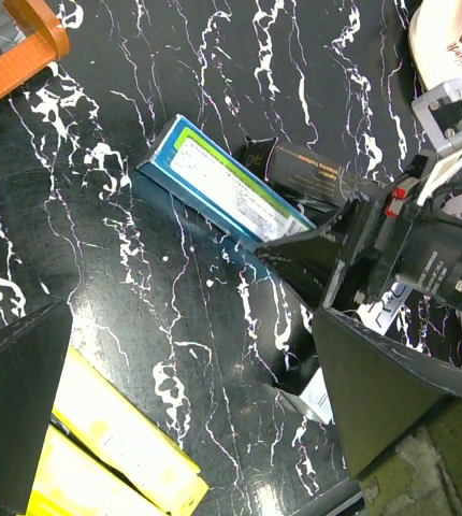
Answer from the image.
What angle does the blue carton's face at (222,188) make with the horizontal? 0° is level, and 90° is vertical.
2 degrees.

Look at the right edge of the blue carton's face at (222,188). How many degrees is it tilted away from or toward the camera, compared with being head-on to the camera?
Away by 30 degrees.

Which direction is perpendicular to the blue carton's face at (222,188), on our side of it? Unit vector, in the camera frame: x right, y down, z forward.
[0.51, 0.01, -0.86]

